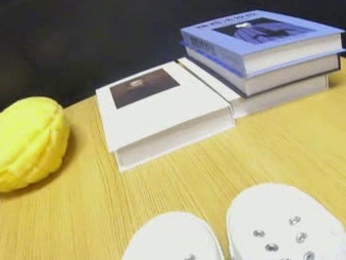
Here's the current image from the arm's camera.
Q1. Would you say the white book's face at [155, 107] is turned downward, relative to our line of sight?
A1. No

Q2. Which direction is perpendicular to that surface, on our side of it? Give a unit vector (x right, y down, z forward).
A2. (-0.29, -0.82, -0.50)

